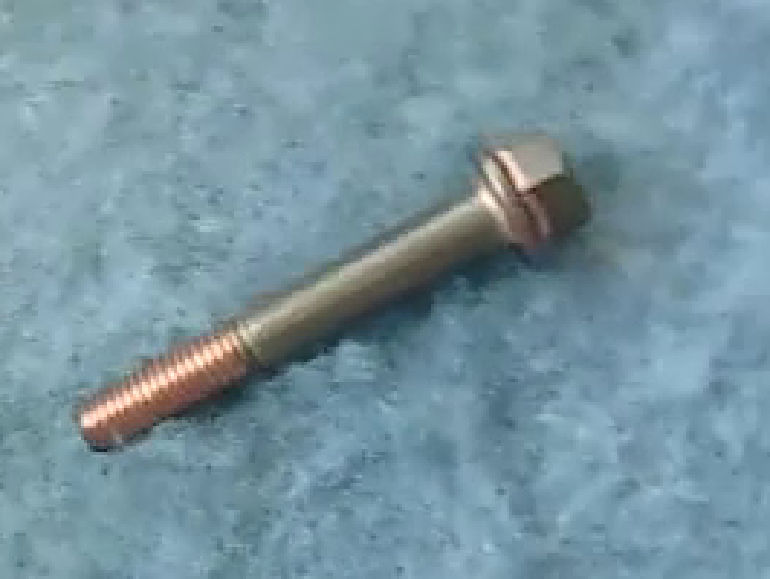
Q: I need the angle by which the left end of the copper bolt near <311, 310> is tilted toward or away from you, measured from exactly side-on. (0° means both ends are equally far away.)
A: 7 degrees away
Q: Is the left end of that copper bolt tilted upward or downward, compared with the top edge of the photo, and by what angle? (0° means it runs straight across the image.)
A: 28 degrees down
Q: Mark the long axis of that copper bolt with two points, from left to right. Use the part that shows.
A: <81, 431> and <574, 171>
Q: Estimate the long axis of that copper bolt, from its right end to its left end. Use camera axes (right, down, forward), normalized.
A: [-0.88, 0.47, 0.08]
